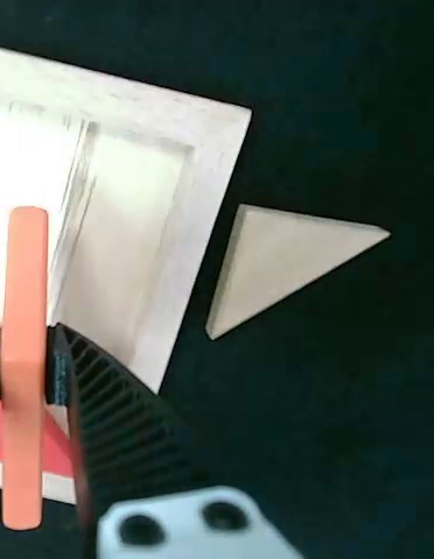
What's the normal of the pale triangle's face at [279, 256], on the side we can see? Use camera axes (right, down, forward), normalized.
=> [0.18, 0.36, -0.91]
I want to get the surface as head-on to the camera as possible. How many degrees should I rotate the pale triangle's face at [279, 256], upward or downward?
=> turn it up by 20 degrees
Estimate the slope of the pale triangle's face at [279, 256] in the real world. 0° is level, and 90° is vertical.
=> 4 degrees
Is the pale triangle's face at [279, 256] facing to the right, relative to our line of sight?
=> yes
